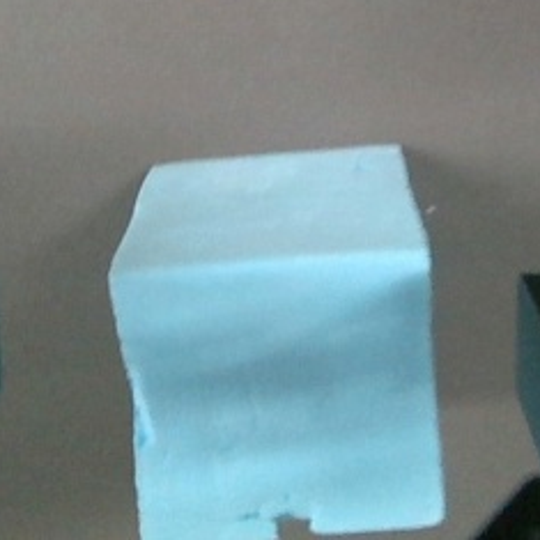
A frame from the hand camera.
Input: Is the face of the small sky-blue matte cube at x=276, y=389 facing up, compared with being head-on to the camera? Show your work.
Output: Normal (right, down, forward): x=0.02, y=0.40, z=-0.92
Result: Nope.
